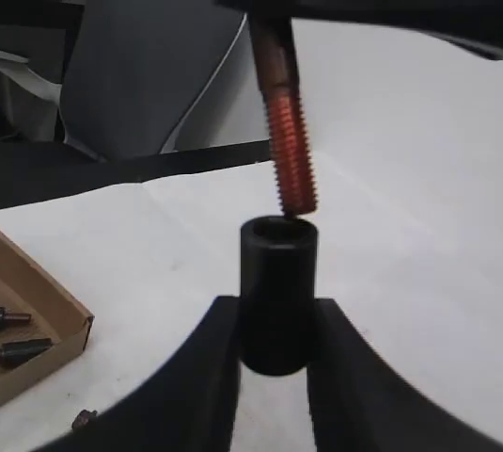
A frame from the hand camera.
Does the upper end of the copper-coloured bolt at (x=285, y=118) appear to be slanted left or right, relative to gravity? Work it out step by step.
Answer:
Ends: upper (x=270, y=13); lower (x=299, y=214)
Axis, lower to upper (right, down, forward): (-0.16, -0.98, -0.14)
Up: (0.29, -0.79, -0.54)
Result: Left
